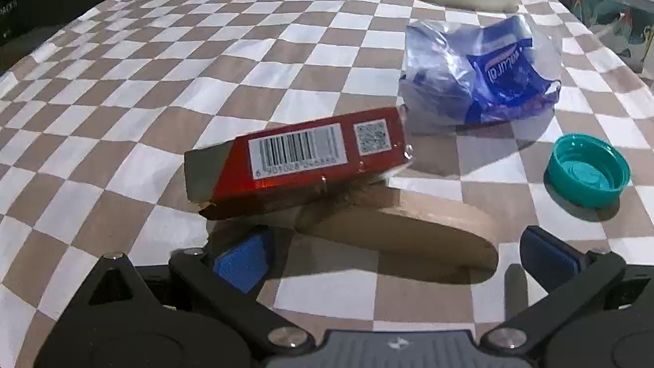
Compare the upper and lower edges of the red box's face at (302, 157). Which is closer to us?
lower
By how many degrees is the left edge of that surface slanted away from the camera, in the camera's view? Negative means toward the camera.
5
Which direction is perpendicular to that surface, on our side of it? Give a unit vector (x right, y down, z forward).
[-0.02, -0.19, -0.98]
